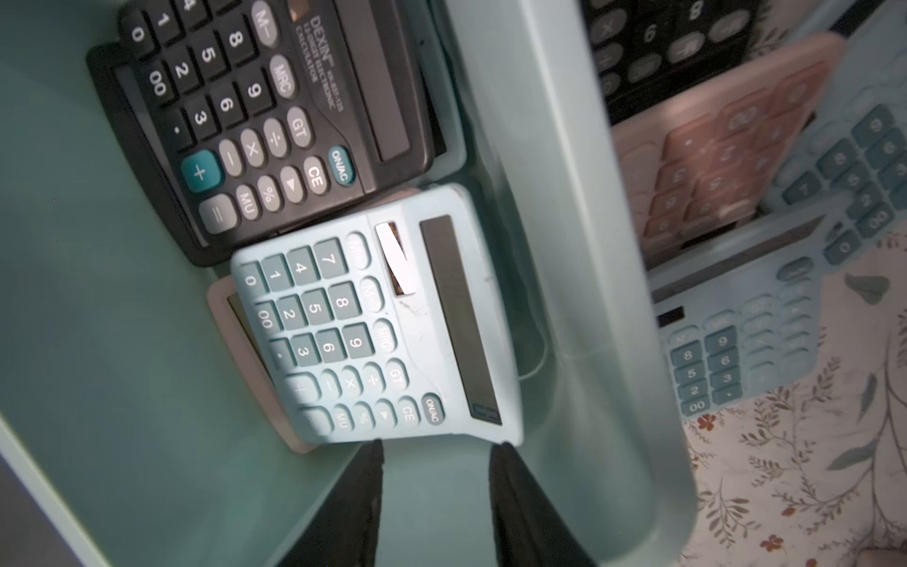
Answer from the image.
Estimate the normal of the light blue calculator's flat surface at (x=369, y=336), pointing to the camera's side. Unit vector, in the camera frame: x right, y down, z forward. x=-0.21, y=0.31, z=-0.93
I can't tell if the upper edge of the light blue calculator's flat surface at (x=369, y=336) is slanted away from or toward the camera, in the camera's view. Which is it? toward
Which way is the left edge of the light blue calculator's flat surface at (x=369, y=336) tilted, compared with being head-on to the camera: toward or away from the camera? away
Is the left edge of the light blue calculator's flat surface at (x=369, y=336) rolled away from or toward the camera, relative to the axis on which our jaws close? away
